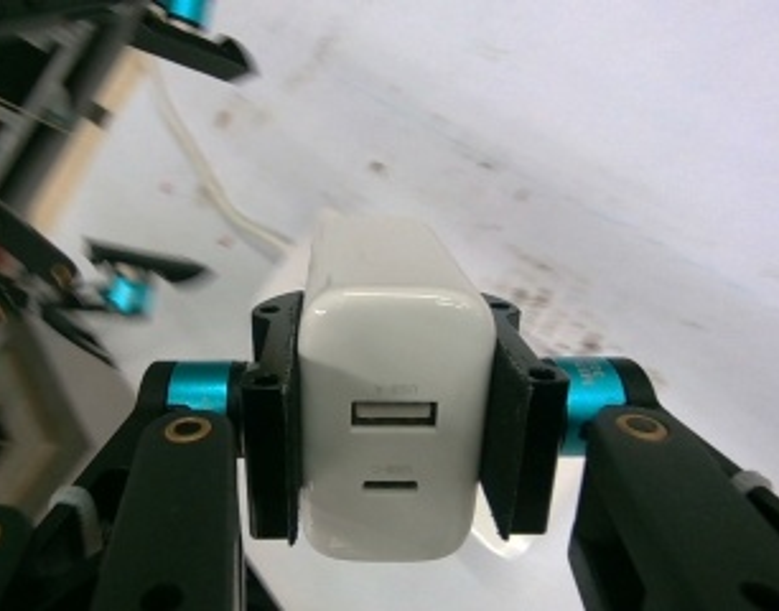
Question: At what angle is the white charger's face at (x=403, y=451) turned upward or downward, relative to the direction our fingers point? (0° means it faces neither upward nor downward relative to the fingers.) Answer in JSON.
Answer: {"direction": "up", "degrees": 1}

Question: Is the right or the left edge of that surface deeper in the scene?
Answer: right

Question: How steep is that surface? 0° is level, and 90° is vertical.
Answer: 44 deg

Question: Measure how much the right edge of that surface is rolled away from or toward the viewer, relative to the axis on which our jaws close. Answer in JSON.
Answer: {"direction": "none", "degrees": 0}

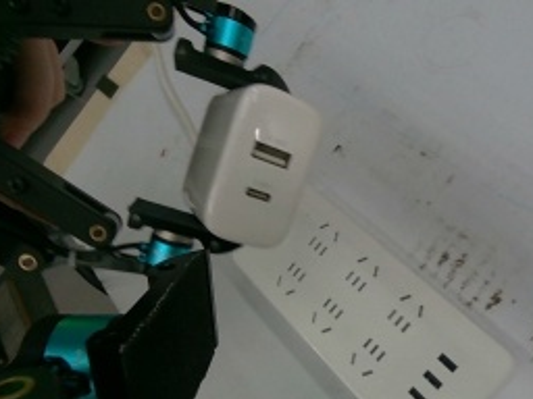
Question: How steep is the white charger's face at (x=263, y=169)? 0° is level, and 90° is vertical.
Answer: 53 deg

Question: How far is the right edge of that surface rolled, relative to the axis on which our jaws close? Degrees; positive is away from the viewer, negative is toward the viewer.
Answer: 16

